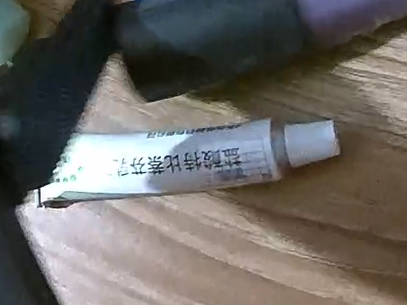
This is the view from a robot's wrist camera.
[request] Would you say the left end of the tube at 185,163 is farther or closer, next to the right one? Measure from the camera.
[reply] Farther.
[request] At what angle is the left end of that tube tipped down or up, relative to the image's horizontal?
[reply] 8° down.
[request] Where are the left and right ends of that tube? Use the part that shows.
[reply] 33,174 and 336,133
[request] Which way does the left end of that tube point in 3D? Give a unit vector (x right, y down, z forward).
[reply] (-0.92, 0.17, 0.35)
